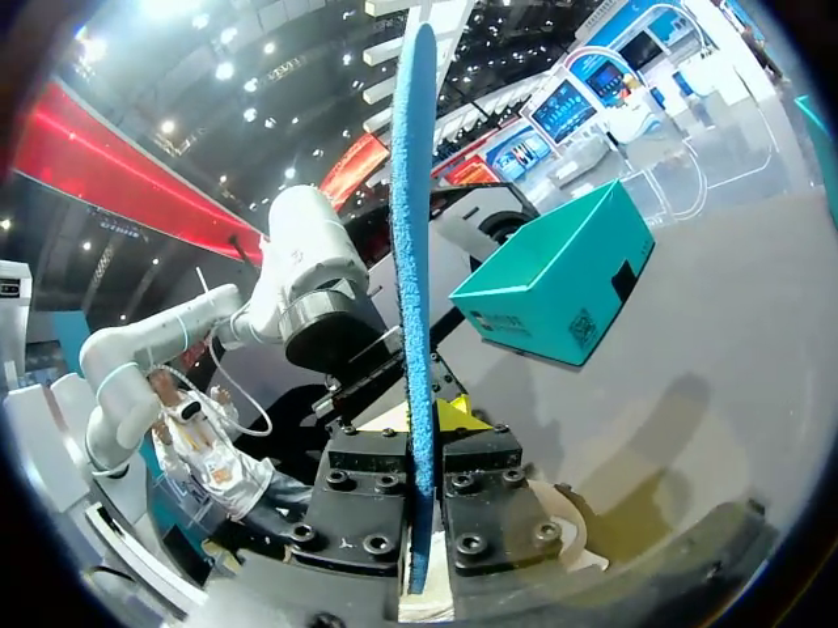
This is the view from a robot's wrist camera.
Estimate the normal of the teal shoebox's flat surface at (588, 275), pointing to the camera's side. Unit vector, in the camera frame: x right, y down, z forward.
(0.17, 0.04, -0.98)
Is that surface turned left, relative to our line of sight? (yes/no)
No.
